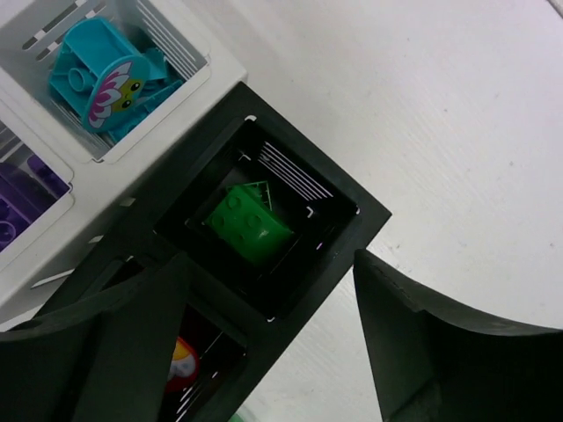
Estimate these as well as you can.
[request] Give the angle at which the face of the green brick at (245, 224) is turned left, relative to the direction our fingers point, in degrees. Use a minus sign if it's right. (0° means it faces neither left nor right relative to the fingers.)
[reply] 9
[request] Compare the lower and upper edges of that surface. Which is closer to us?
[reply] Upper
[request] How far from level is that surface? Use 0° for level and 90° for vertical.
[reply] 17 deg
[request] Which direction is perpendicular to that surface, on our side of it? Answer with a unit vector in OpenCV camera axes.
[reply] (-0.13, 0.11, -0.99)
